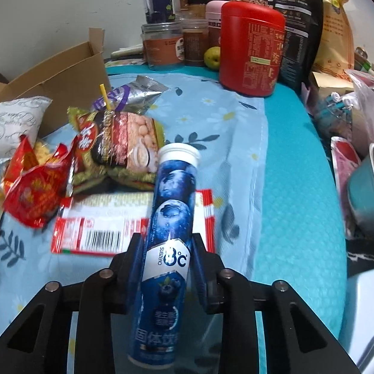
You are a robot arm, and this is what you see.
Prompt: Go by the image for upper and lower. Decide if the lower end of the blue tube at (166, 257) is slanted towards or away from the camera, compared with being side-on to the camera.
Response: Towards the camera

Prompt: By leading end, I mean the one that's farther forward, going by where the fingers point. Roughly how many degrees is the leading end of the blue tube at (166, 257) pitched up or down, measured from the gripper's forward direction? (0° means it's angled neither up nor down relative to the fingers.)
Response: Up by 43 deg

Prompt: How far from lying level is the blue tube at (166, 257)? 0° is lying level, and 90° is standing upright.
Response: 2 deg

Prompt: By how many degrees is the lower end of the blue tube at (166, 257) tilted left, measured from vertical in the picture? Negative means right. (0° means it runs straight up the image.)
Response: 8

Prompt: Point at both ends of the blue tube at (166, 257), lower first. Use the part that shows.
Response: (150, 368) and (181, 143)

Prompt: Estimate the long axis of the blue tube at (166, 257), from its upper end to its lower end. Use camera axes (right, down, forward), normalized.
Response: [-0.07, 0.83, -0.55]

